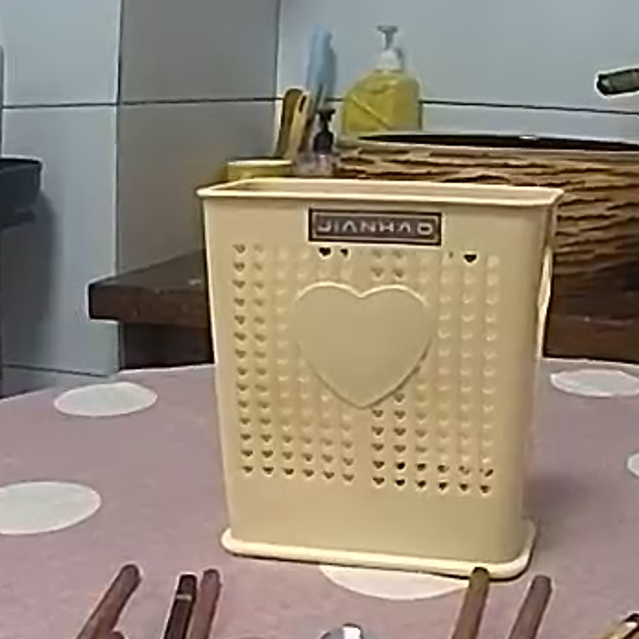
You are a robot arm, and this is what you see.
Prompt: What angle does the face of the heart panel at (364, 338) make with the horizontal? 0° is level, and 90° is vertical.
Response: 87 degrees

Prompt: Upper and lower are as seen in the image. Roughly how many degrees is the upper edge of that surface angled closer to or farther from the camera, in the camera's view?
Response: 15 degrees closer to the camera

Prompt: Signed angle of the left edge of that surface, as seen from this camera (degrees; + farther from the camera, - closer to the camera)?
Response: 13

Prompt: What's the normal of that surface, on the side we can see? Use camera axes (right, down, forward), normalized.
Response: (-0.26, 0.23, -0.94)

